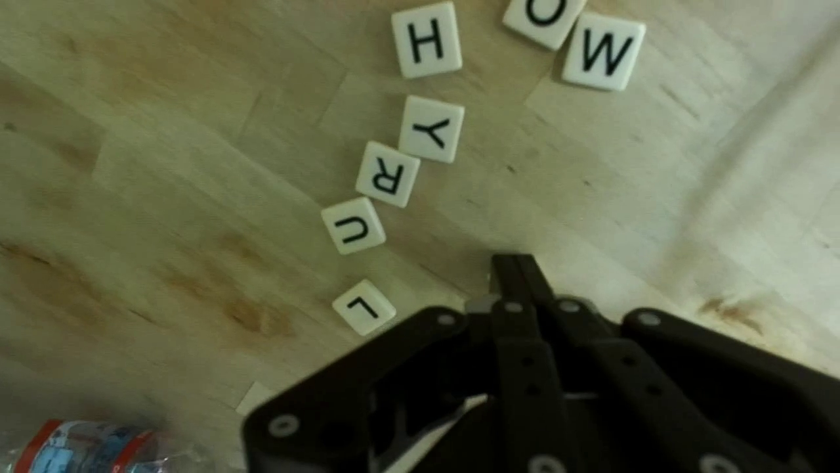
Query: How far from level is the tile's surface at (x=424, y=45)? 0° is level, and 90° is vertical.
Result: 1°.
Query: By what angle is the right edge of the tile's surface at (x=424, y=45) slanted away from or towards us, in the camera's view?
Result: Towards by 7°.
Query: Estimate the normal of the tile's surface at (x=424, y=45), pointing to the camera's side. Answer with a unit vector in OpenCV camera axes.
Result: (-0.13, 0.40, -0.91)
